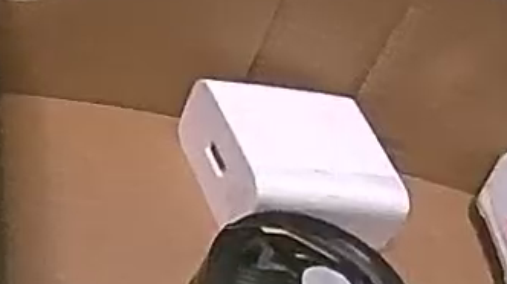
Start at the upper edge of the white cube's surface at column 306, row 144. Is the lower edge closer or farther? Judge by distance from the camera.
Closer
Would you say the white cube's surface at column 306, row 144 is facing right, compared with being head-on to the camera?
Yep
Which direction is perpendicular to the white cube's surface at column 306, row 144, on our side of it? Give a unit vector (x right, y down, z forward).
(0.36, -0.70, -0.62)
